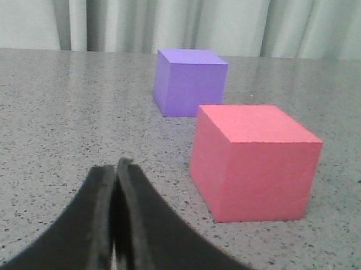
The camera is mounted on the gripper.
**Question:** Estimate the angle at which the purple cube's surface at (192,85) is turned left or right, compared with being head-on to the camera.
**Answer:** 16° right

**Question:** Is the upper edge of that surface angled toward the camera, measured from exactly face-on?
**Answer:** yes

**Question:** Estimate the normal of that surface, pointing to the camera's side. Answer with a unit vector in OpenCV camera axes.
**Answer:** (0.23, 0.48, -0.85)

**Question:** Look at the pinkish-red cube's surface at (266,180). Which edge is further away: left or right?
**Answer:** right

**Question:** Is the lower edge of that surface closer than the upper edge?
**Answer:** no

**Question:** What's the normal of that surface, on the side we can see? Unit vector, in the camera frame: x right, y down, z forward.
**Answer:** (0.24, 0.46, -0.86)

